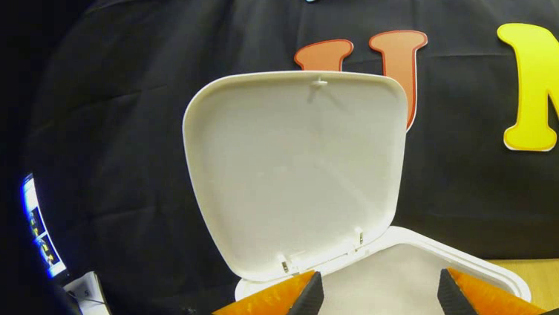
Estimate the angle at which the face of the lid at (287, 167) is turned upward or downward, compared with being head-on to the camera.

Downward by 17°

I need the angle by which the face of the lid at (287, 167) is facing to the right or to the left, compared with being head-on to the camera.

To the right by 23°

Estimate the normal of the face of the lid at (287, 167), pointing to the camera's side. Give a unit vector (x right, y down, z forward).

(0.35, 0.23, -0.91)

